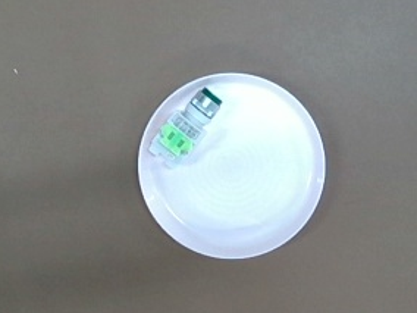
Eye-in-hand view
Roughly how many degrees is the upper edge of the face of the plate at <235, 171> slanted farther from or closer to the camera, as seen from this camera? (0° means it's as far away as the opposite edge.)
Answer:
Closer to the camera by 8 deg
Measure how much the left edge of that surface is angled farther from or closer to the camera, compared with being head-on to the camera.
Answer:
Farther from the camera by 3 deg
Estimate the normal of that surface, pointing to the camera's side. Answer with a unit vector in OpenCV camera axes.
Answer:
(-0.10, 0.11, -0.99)
